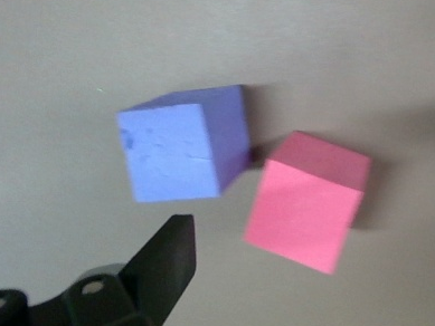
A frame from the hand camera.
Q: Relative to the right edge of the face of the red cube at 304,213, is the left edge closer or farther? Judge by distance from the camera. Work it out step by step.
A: Normal (right, down, forward): (-0.42, 0.32, -0.85)
Result: Farther.
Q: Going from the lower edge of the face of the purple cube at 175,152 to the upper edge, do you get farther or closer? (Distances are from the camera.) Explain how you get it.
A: Normal (right, down, forward): (-0.38, 0.35, -0.85)
Result: Closer.
